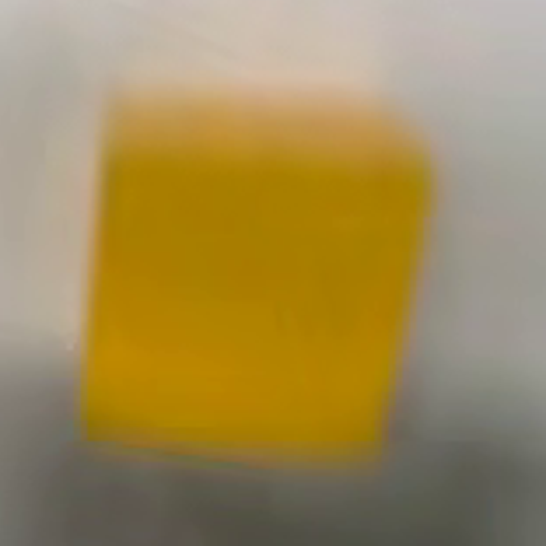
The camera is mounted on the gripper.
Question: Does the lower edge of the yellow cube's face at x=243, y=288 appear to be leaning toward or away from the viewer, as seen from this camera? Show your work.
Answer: Normal (right, down, forward): (0.10, 0.23, -0.97)
Result: away

